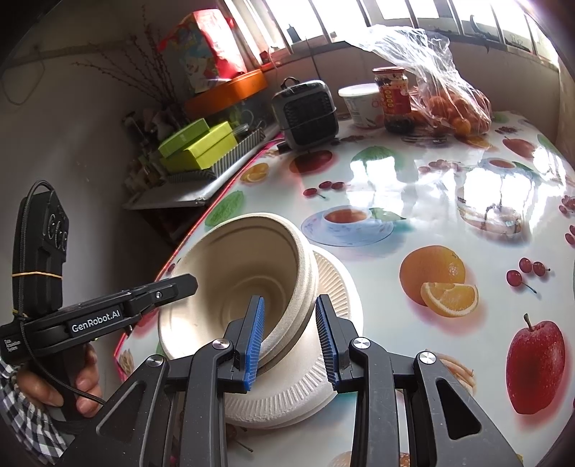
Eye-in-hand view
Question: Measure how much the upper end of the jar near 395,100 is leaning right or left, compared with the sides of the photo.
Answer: 7° left

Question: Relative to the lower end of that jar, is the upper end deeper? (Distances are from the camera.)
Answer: no

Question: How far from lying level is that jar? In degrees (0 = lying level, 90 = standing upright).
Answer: 86°

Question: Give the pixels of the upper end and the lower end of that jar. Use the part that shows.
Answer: 390,67 and 399,133

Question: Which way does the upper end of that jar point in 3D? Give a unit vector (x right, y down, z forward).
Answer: x=-0.29, y=-0.69, z=-0.66

